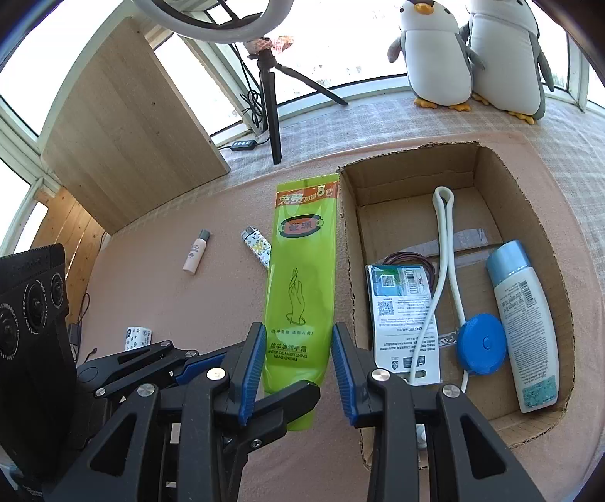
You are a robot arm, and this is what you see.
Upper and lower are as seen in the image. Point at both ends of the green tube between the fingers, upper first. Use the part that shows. (305, 171) and (296, 395)
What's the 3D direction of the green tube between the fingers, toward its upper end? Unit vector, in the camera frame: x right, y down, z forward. x=0.04, y=-0.95, z=0.31
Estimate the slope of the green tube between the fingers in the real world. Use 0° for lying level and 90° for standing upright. 11 deg
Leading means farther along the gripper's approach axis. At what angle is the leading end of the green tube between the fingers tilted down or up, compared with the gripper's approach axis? Up by 61 deg
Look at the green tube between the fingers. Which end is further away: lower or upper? The upper end
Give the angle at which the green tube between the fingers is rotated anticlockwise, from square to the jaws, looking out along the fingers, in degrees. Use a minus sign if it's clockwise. -3
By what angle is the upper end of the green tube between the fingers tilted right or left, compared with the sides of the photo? Right by 2 deg
